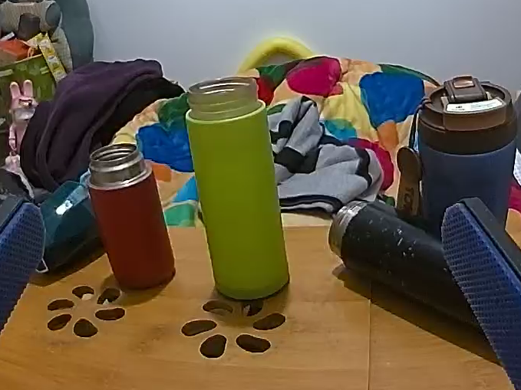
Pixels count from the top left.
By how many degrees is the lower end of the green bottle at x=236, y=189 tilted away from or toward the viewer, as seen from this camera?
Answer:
26° away from the viewer
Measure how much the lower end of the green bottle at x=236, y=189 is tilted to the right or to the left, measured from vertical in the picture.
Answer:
12° to the right
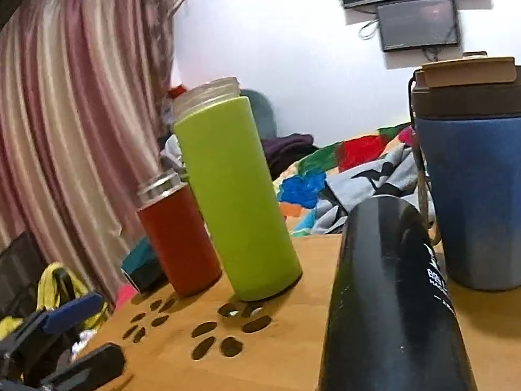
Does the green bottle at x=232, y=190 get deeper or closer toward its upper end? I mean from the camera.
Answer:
closer
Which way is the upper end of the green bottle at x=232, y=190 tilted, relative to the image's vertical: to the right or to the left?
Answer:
to the left
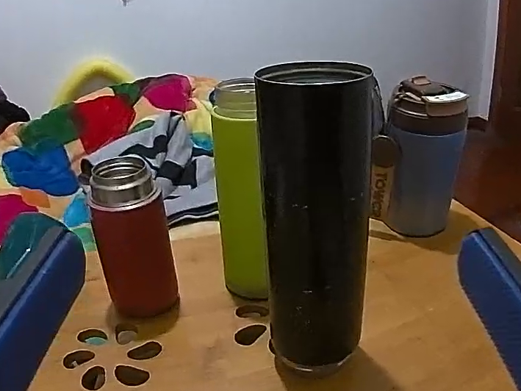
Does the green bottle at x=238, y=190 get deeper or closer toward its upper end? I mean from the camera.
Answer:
closer
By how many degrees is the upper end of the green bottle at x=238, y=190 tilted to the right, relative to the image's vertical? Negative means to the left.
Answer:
-4
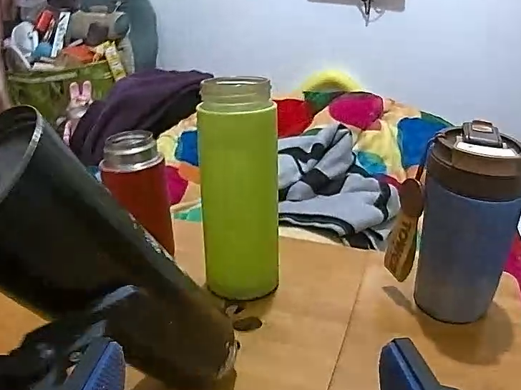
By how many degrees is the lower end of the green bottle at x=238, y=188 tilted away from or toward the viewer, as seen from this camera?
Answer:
23° away from the viewer
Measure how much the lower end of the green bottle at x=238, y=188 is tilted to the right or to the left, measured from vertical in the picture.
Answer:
1° to the right
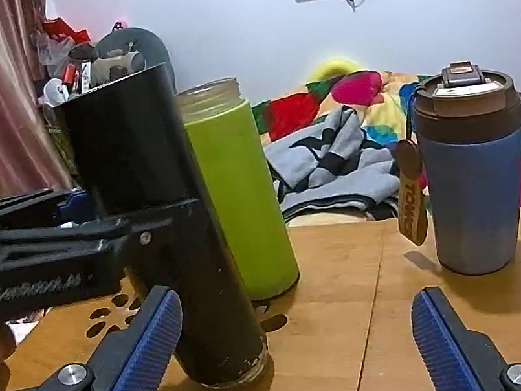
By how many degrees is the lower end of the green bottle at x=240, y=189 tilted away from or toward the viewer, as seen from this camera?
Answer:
22° away from the viewer
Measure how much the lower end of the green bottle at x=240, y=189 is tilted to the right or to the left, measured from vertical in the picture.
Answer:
20° to the right
